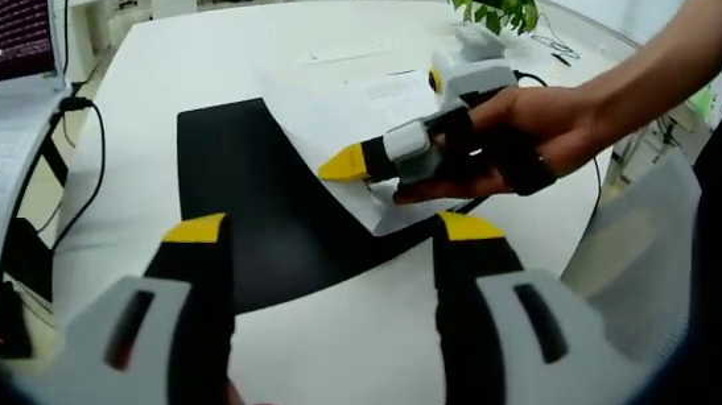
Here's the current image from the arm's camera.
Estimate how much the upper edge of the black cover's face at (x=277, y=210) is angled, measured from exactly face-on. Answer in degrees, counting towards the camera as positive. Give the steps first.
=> Normal (right, down, forward): [0.13, -0.61, -0.78]
Result: -36
